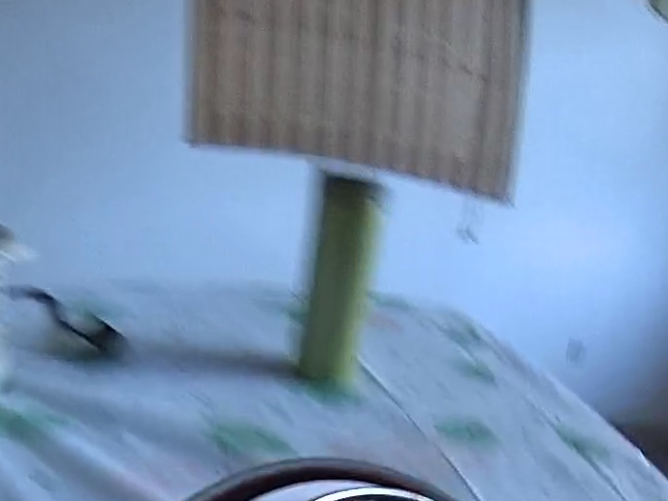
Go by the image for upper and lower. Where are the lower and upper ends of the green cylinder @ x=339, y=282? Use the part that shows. x=320, y=387 and x=354, y=177
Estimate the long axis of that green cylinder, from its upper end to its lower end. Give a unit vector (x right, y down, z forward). x=-0.17, y=0.97, z=0.17
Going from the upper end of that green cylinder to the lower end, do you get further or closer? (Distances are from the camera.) further
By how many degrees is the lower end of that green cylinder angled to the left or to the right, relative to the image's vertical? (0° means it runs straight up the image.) 9° left
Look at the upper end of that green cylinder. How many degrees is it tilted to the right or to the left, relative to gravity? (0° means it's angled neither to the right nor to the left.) 0°
